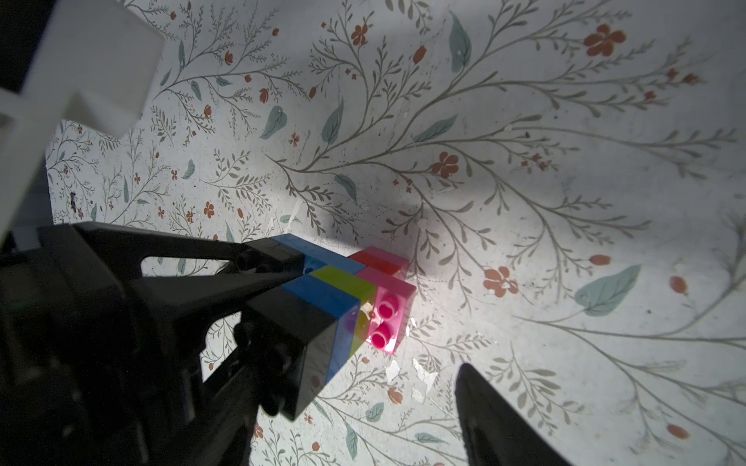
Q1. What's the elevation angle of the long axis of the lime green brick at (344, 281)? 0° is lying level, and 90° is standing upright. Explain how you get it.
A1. Ends: right (376, 296); left (312, 267)
Axis, left to right (right, down, forward): [0.92, 0.35, -0.19]
Up: [-0.40, 0.13, -0.91]
Result: 9°.

